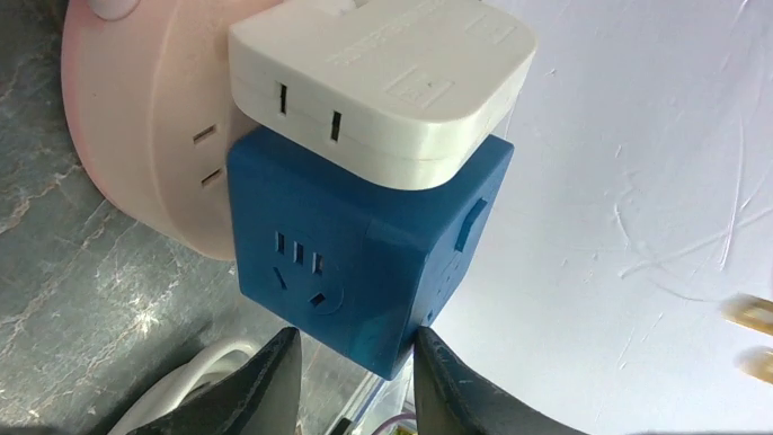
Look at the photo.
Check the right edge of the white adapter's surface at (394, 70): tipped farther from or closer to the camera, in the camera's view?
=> farther
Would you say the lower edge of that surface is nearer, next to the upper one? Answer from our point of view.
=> yes
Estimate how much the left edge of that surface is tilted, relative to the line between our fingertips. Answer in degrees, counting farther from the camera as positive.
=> -7
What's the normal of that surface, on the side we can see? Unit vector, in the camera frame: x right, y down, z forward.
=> [0.17, -0.67, -0.73]
